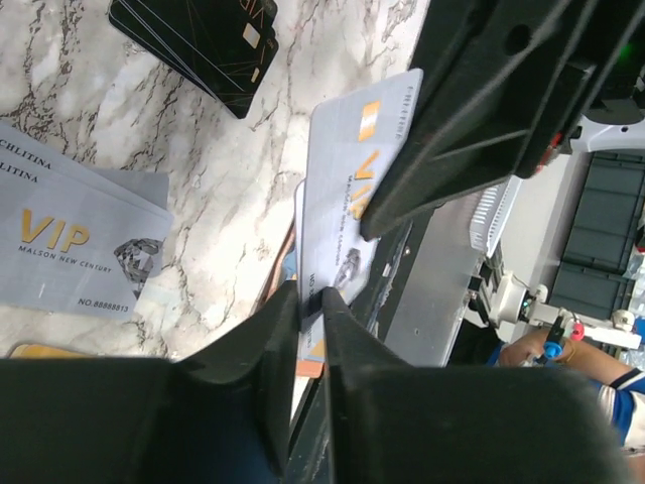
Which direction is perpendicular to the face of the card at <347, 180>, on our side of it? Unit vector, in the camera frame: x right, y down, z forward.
[0.73, 0.46, -0.50]
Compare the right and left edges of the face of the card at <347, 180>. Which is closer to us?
The left edge
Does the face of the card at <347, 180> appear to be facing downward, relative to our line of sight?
Yes
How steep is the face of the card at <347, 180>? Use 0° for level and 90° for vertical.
14°
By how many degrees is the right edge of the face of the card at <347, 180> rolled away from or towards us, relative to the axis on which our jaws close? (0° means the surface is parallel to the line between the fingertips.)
Away from us by 47°
